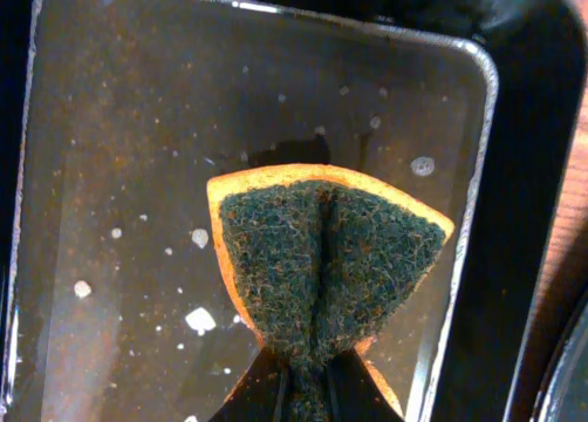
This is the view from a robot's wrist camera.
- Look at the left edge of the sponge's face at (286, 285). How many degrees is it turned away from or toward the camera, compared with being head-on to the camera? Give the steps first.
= Normal (right, down, forward): x=0.03, y=-0.29, z=-0.96
Result: toward by 1°
